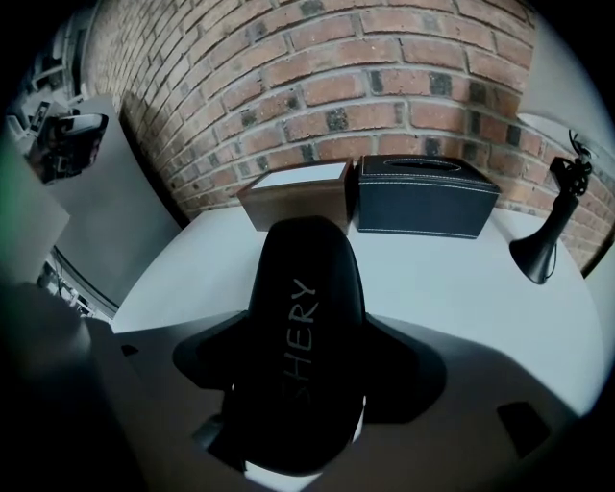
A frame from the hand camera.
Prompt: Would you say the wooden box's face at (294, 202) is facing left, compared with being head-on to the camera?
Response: Yep

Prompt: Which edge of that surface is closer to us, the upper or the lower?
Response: Upper

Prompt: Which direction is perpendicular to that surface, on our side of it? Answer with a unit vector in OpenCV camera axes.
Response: [-0.32, 0.72, -0.62]

